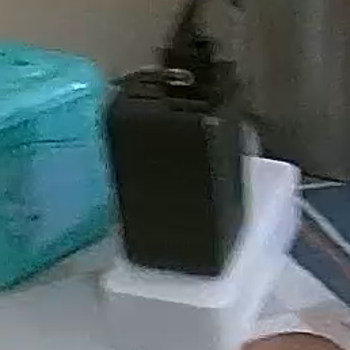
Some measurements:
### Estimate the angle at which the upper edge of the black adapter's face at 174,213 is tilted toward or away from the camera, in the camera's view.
Toward by 34°.

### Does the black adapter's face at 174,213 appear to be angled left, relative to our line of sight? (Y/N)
Y

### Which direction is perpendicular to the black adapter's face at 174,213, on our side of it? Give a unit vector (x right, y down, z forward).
x=-0.25, y=0.50, z=-0.83

